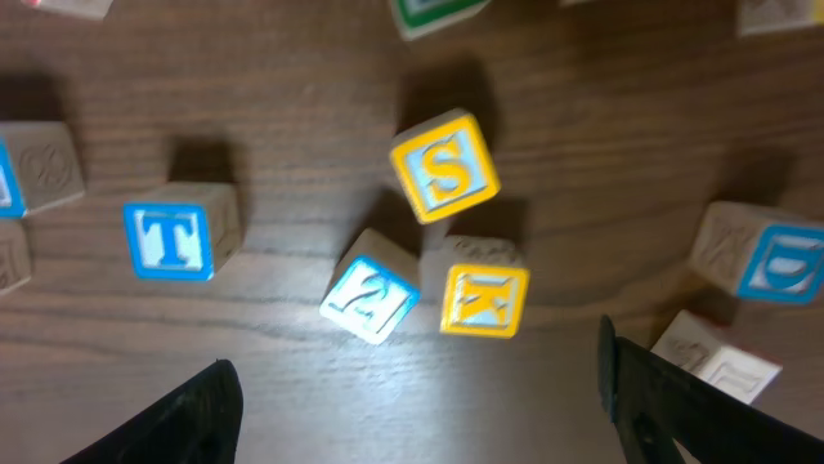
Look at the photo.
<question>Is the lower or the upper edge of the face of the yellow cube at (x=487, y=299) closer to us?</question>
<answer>The upper edge.</answer>
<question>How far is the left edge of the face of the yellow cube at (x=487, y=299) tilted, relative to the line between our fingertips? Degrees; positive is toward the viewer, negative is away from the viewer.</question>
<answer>1</answer>
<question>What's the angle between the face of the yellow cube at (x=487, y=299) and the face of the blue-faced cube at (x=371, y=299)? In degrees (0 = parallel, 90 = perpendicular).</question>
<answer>2 degrees.</answer>
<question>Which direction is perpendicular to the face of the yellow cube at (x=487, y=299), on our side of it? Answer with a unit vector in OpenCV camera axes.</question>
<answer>x=0.02, y=0.36, z=-0.93</answer>
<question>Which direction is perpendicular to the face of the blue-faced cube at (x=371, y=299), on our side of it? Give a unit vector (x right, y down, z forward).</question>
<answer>x=0.00, y=0.33, z=-0.94</answer>
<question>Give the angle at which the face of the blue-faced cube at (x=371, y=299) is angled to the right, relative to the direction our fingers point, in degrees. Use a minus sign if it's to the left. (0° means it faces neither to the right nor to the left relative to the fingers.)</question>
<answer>0</answer>
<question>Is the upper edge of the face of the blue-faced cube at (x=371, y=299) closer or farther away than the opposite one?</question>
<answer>Closer.</answer>
